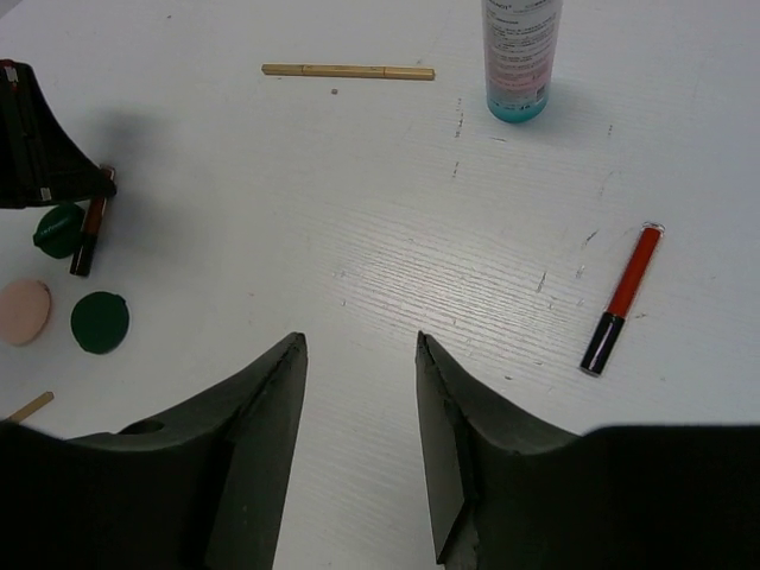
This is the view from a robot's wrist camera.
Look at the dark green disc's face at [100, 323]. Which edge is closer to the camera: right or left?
Right.

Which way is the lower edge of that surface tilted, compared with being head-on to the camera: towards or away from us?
Towards.

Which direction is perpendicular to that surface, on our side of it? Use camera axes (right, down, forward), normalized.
x=-0.18, y=-0.19, z=-0.96

